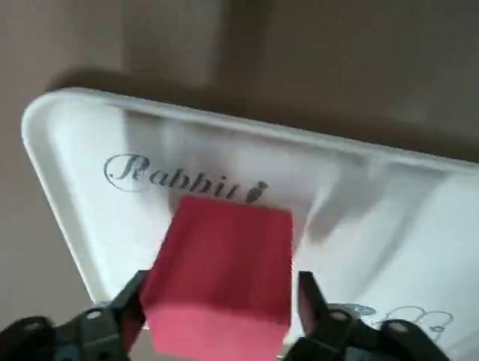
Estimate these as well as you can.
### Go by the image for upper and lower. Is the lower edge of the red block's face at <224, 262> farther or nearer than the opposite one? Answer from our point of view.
Nearer.

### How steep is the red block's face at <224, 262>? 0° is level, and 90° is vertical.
89°.

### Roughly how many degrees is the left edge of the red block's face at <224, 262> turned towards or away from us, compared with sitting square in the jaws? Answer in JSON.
{"direction": "towards", "degrees": 5}

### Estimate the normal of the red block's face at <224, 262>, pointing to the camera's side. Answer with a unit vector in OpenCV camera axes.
(0.07, -0.76, -0.65)

